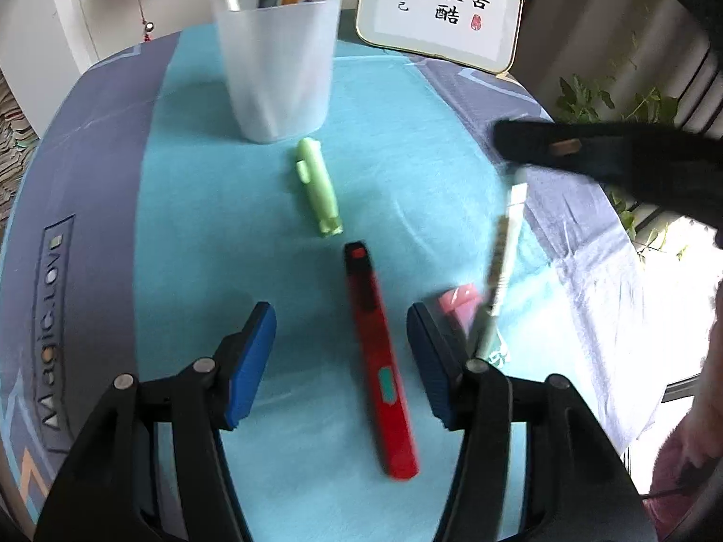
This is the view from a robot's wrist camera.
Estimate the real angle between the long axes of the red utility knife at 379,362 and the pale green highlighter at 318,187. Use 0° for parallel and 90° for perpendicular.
8°

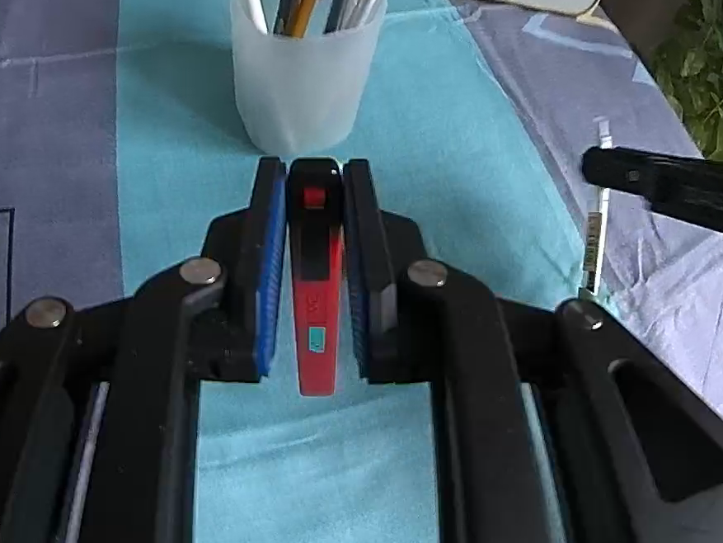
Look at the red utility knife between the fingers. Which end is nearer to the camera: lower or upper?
upper

